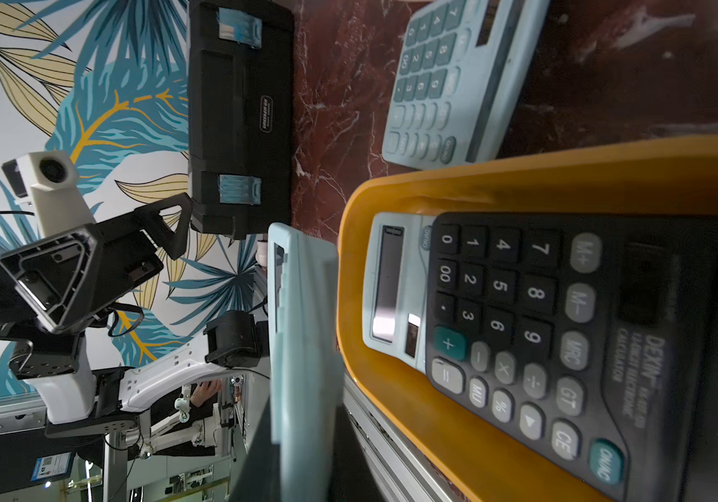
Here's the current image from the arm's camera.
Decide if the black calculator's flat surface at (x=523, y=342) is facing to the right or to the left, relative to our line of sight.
Left
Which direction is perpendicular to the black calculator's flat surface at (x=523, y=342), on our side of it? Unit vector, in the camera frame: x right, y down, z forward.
[-0.75, 0.07, -0.66]
